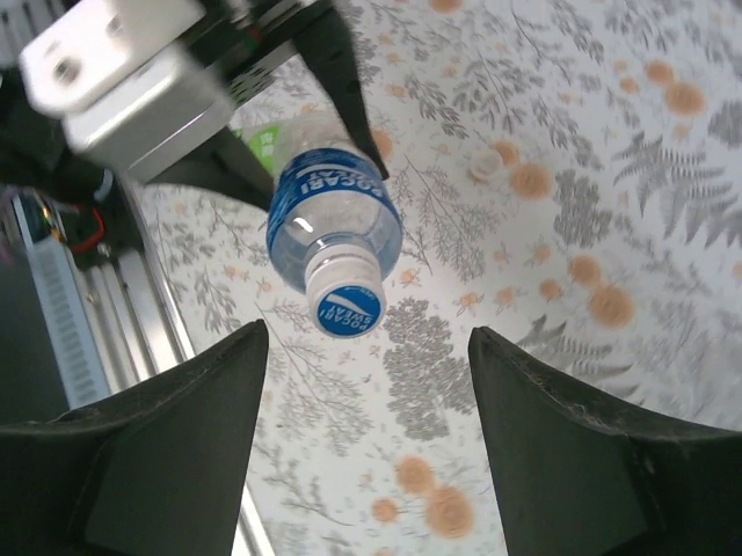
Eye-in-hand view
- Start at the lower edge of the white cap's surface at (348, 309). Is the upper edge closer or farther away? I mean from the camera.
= Closer
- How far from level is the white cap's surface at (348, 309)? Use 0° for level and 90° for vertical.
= 50 degrees
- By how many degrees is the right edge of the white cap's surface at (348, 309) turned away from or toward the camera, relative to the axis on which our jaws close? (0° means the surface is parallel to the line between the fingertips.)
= Away by 10 degrees
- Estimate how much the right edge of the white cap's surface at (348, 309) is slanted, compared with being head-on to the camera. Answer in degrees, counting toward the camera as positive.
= -9
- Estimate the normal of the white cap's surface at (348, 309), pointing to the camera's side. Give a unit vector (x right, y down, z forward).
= x=0.16, y=0.52, z=-0.84
